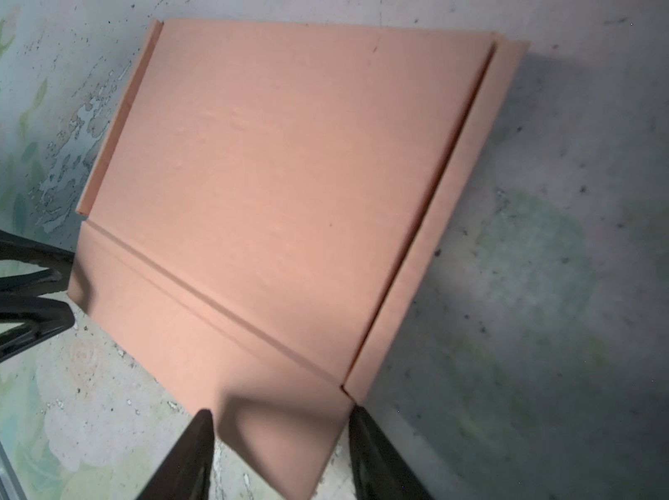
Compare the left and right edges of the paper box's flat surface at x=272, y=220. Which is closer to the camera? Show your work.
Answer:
Normal (right, down, forward): (-0.23, -0.17, -0.96)
Result: Right
